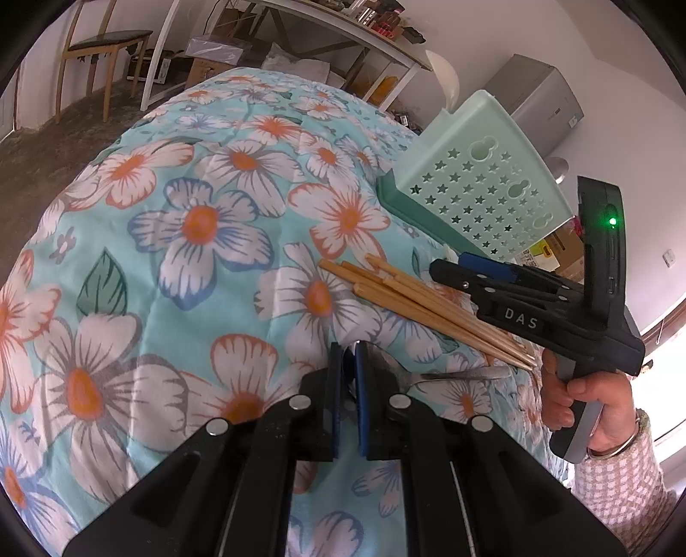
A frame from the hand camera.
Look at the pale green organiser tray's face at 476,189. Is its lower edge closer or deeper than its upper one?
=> deeper
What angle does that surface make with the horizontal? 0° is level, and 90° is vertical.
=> 90 deg
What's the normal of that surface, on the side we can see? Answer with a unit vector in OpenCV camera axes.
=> (-0.07, 0.78, -0.62)
